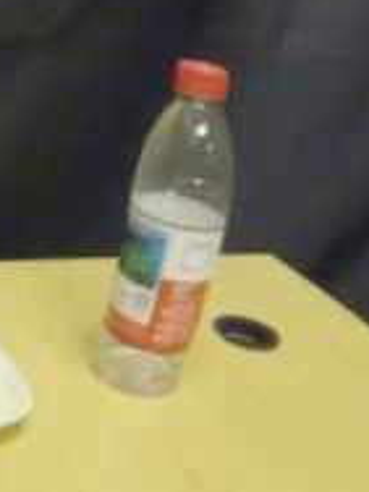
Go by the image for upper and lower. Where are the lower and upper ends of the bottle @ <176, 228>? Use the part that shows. <132, 394> and <200, 60>
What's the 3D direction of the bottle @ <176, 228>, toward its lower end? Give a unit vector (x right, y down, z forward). [-0.22, 0.95, 0.21]
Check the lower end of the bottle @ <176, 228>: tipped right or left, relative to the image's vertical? Left
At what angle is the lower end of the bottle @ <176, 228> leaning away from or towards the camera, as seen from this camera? Away from the camera by 12°
